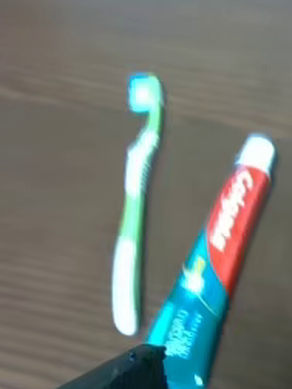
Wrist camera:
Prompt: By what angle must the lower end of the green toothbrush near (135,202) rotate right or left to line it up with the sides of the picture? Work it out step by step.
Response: Ends: lower (116,334); upper (155,75)
Result: turn it right by 8°

